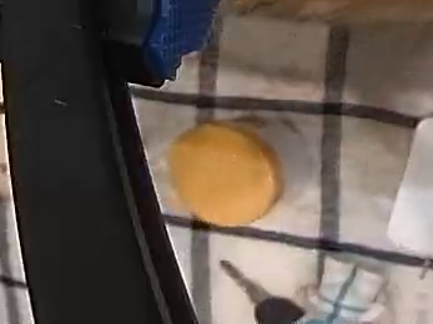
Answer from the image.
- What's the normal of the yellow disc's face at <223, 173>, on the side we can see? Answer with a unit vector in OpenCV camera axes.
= x=-0.44, y=0.21, z=-0.87
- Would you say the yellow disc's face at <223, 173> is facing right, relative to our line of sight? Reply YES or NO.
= NO
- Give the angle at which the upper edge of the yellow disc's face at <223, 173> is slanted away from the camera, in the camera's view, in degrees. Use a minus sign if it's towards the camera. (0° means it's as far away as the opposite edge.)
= -15
